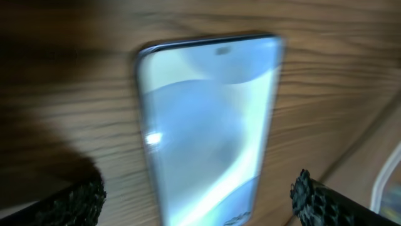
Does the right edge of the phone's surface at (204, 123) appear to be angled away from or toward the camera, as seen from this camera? Away
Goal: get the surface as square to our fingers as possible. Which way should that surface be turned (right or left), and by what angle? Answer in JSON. {"turn": "left", "degrees": 30}
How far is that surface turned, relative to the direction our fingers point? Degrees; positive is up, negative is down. -3
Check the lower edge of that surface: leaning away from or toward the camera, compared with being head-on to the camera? Away
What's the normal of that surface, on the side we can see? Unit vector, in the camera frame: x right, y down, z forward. [0.50, 0.42, -0.76]
